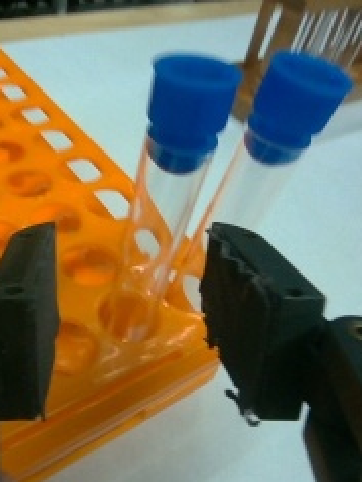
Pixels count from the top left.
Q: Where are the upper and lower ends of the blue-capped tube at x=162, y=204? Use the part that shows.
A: x=203, y=56 and x=124, y=340
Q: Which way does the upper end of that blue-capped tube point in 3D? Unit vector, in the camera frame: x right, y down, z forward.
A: x=0.23, y=-0.66, z=-0.71
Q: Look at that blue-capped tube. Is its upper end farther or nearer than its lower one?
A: nearer
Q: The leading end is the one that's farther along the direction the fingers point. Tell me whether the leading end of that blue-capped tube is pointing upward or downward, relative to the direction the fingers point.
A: down
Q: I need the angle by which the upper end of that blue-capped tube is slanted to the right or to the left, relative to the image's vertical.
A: 16 degrees right
